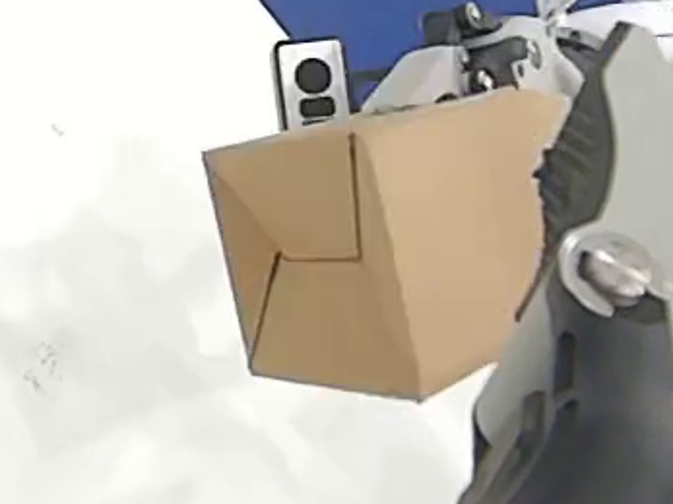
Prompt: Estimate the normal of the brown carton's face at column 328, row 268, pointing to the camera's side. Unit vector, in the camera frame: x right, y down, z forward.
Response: [-0.72, 0.15, -0.67]

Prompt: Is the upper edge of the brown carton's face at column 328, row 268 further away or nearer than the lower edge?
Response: nearer

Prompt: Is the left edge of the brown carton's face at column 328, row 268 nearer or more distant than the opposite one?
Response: more distant

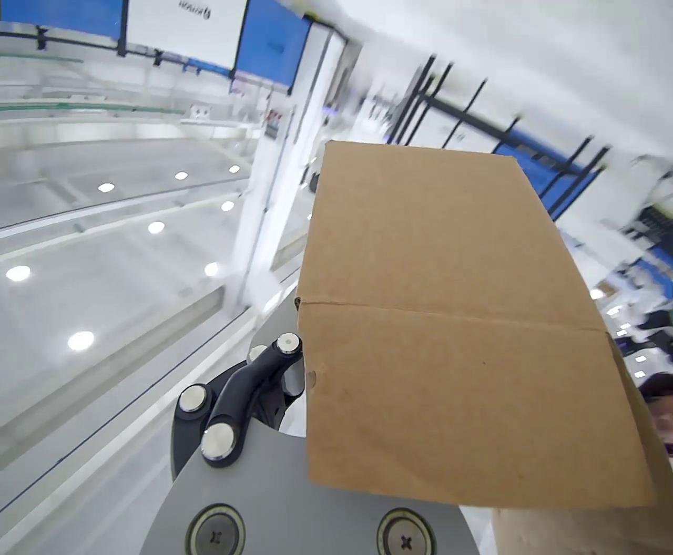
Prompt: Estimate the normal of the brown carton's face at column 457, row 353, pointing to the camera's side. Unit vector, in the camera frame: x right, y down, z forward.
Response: [-0.02, -0.44, -0.90]

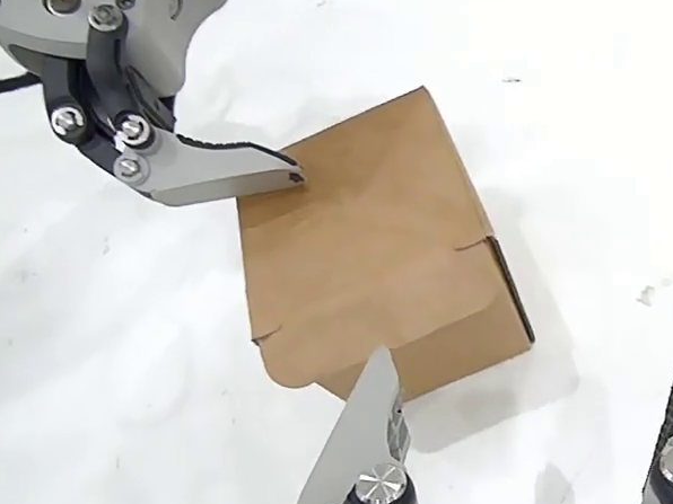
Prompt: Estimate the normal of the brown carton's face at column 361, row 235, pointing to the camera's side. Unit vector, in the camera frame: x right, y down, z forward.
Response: [-0.49, -0.49, -0.72]

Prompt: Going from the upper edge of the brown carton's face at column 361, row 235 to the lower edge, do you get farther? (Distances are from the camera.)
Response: no

